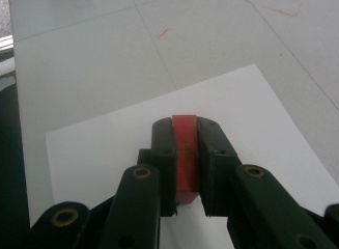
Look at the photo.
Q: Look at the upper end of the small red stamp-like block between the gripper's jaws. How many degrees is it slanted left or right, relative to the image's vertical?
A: 3 degrees left
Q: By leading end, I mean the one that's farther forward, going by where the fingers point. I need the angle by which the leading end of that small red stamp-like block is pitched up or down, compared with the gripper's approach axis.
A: 43 degrees up
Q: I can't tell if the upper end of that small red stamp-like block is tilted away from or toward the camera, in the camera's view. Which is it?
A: away
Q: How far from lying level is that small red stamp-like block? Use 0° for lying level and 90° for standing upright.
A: 4 degrees
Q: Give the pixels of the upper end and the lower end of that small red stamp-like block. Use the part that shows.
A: (185, 115) and (189, 203)
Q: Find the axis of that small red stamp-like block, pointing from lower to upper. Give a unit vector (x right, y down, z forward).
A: (-0.01, -0.86, 0.50)
